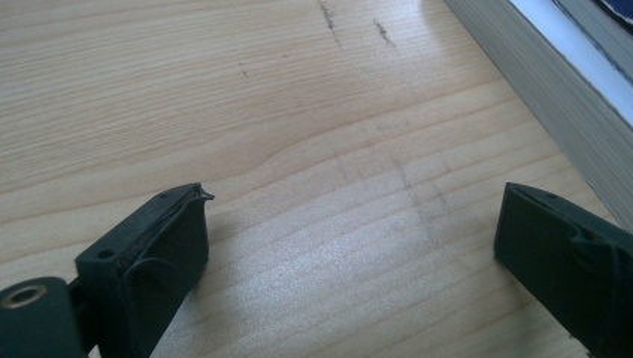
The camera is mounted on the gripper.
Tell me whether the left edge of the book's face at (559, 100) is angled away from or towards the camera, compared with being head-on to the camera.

away from the camera

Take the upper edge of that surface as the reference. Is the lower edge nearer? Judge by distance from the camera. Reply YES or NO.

NO

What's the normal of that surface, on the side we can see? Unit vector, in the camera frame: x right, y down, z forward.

x=-0.95, y=0.28, z=-0.15

